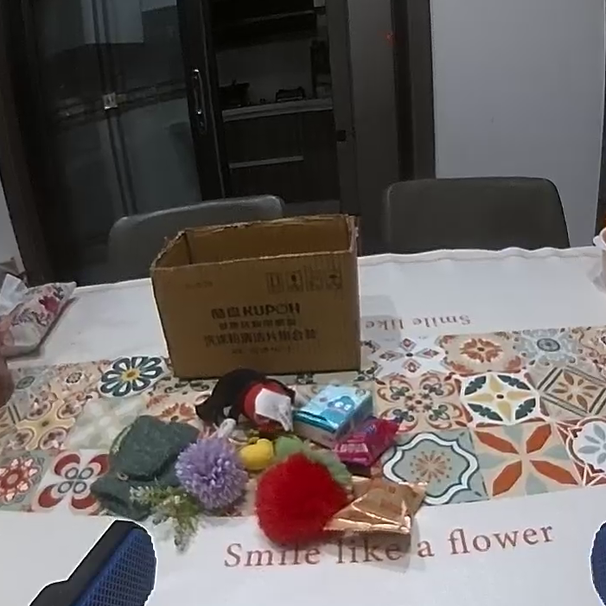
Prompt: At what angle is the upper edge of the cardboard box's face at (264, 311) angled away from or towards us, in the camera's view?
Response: 29° towards

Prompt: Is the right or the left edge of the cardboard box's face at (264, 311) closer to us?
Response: Right

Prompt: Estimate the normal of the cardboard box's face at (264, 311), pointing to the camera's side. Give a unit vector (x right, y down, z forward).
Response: [-0.09, 0.46, -0.88]

